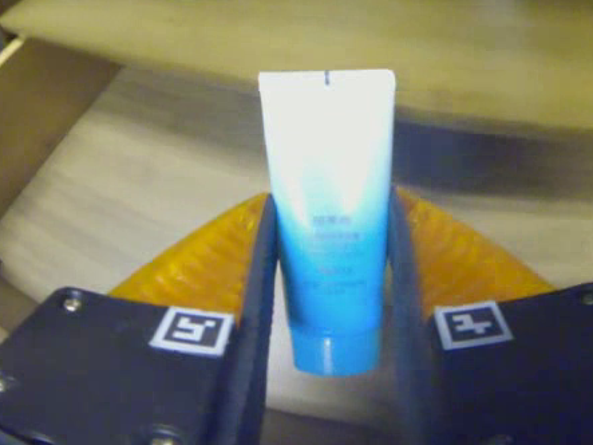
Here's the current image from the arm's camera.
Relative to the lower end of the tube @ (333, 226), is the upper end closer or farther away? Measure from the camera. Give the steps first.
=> Ends: upper (326, 71); lower (341, 375)
Axis, lower to upper (right, down, forward): [-0.05, -0.91, -0.42]
Result: Closer
